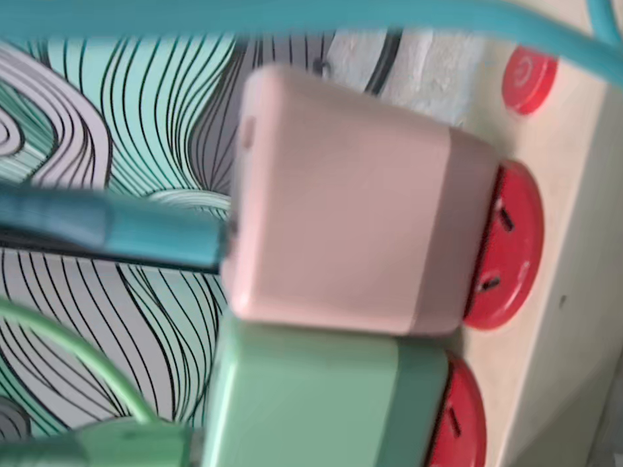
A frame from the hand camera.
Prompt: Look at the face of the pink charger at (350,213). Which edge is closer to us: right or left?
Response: the left edge

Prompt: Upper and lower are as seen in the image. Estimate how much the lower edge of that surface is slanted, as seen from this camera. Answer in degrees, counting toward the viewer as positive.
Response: -7

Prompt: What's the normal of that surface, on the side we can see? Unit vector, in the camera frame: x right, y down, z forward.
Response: [0.11, 0.15, -0.98]

